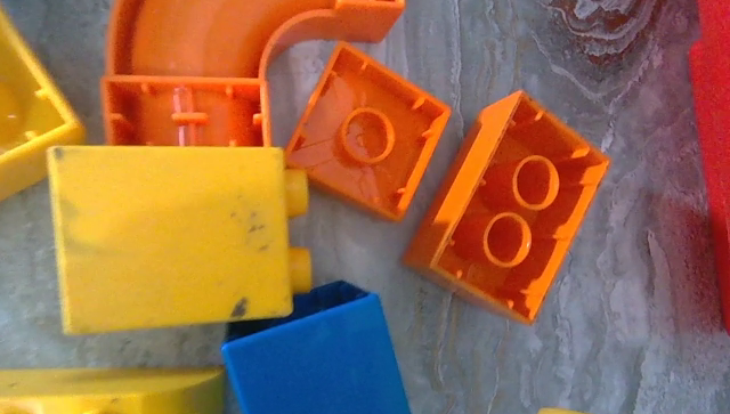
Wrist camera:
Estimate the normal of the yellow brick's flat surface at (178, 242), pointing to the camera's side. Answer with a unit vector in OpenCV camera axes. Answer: [0.26, -0.05, -0.96]
